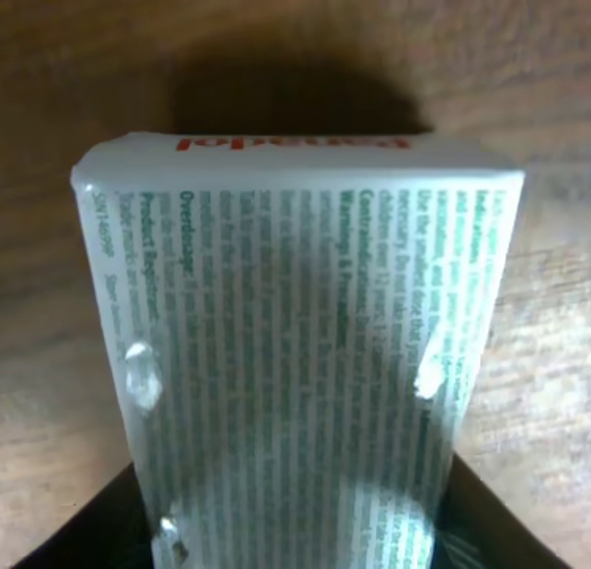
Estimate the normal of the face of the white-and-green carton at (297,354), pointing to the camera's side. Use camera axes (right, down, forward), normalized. (0.04, 0.40, -0.92)
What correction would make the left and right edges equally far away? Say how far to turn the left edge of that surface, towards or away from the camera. turn it 3° away from the camera
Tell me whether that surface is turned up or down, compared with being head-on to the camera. down
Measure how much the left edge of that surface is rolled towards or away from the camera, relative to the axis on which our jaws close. 1° towards the camera
